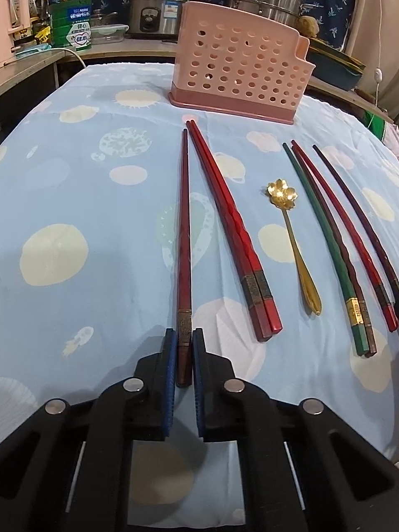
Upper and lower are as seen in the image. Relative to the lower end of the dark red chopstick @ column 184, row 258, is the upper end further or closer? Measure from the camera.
Further
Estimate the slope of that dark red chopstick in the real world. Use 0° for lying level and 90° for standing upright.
0°
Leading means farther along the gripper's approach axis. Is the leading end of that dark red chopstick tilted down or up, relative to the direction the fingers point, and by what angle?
Up by 43°
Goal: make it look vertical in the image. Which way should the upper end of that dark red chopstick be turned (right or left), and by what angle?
0°
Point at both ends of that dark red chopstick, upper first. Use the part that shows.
column 184, row 129 and column 183, row 387
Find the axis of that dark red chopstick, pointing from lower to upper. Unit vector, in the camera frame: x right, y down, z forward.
x=-0.03, y=-0.84, z=0.54
